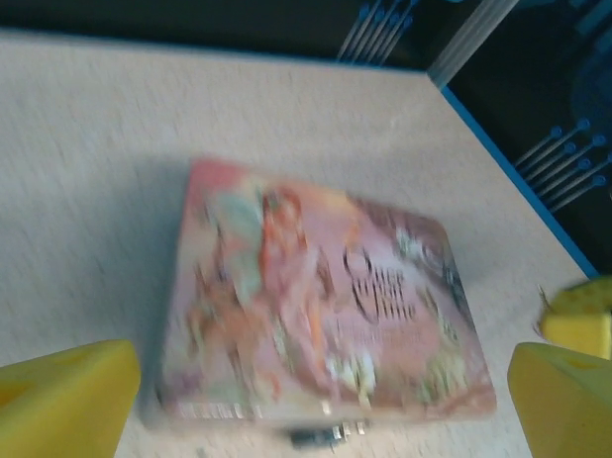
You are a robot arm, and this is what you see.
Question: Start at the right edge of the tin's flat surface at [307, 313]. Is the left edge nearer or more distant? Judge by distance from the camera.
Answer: nearer

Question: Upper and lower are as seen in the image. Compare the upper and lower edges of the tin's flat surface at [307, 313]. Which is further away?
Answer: upper

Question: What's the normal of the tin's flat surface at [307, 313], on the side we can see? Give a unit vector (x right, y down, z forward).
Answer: x=0.43, y=-0.52, z=-0.74

